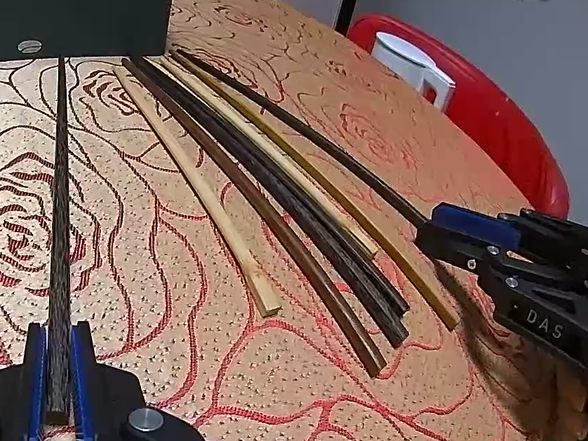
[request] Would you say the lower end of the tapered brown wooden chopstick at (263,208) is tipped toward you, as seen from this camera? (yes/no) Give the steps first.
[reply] Ends: lower (380,372); upper (123,59)
Axis, upper to lower (right, down, forward): [0.60, 0.68, -0.41]
Result: yes
